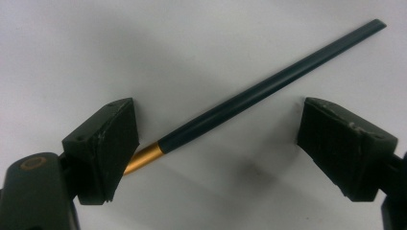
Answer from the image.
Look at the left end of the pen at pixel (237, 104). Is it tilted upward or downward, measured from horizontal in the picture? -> Down.
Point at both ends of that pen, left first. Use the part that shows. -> (121, 169) and (383, 21)
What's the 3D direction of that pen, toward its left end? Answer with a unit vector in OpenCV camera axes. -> x=-0.87, y=0.49, z=0.08
